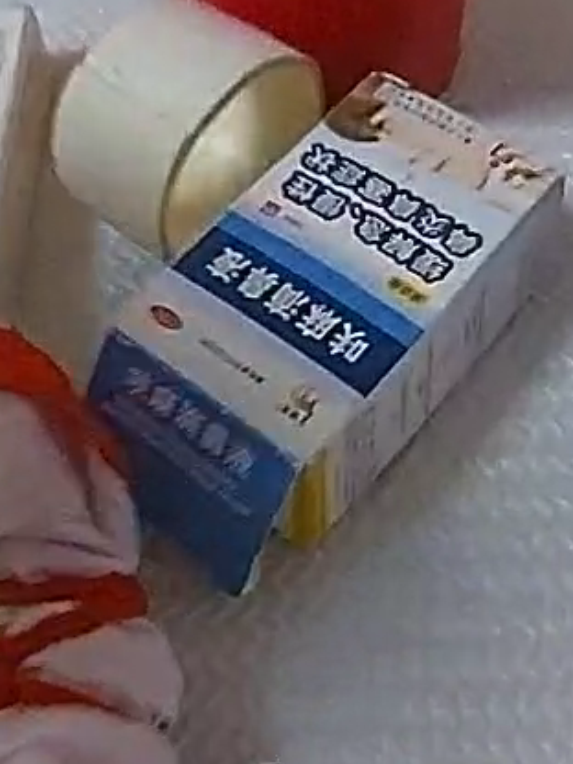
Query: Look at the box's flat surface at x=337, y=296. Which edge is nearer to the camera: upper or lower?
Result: the lower edge
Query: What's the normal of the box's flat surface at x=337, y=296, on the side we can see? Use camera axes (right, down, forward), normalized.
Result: [-0.03, -0.53, -0.85]
